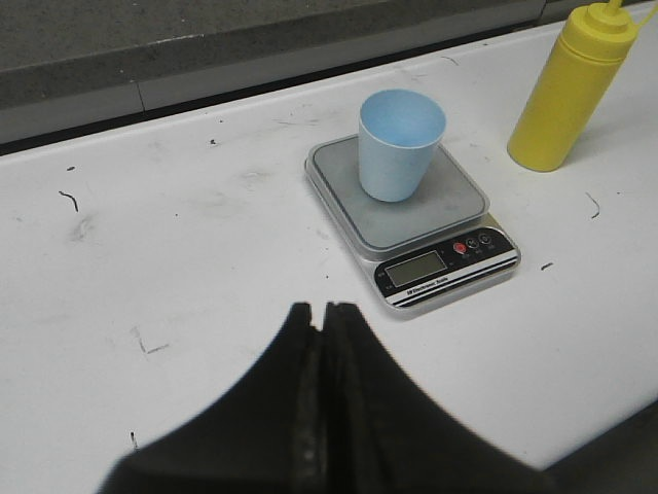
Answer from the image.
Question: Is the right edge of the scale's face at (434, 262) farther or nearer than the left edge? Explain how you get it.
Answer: Normal (right, down, forward): (0.12, -0.50, -0.86)
Result: farther

